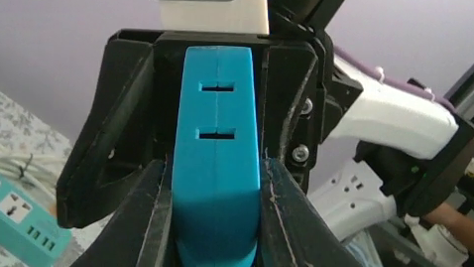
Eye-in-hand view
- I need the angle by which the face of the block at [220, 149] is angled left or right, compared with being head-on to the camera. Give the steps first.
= Normal (right, down, forward): (0.03, -0.66, -0.75)
Result: Right by 1°.
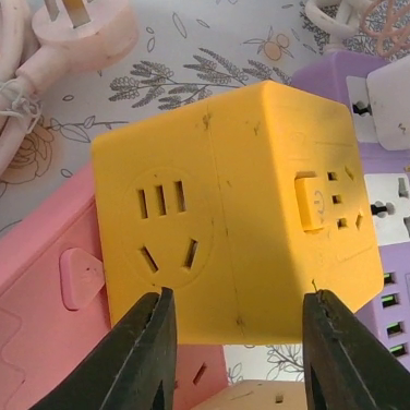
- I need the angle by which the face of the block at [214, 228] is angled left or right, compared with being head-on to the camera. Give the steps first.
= Normal (right, down, forward): (-0.59, 0.07, -0.81)
Result: Left by 35°.
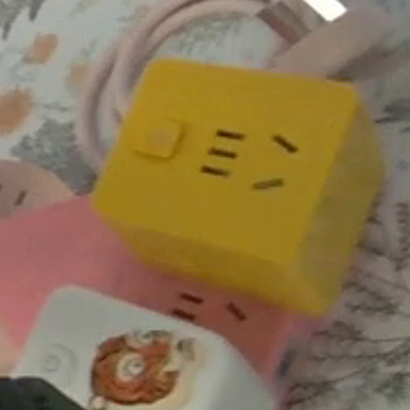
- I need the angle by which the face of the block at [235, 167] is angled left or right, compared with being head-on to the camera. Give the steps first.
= Normal (right, down, forward): (-0.19, -0.34, -0.92)
Result: Left by 11°.
